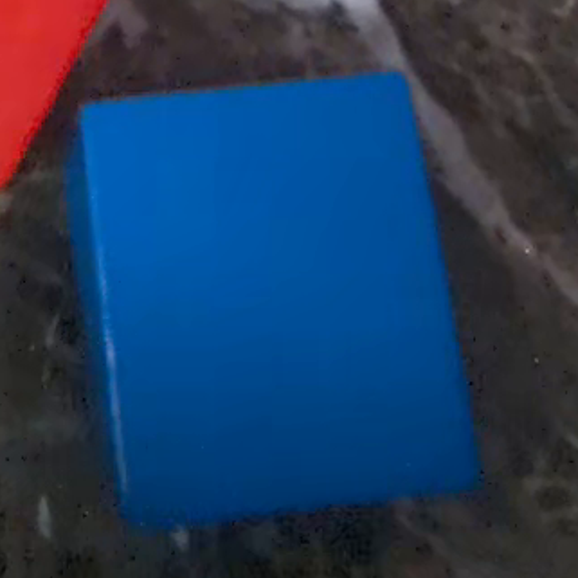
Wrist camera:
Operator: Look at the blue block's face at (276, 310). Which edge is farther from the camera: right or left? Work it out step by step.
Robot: Normal (right, down, forward): x=0.22, y=0.05, z=-0.97
Result: right
